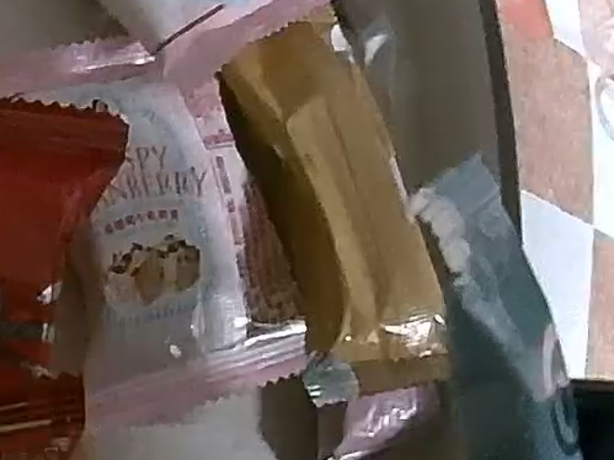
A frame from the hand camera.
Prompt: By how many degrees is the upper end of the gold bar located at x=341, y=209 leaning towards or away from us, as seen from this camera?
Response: 13° away from us

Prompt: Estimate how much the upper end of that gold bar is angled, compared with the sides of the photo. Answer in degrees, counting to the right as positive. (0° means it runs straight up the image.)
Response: -20

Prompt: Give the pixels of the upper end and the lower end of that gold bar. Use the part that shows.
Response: x=268, y=31 and x=397, y=393

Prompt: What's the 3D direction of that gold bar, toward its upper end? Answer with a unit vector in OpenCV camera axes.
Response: x=-0.31, y=-0.93, z=0.21

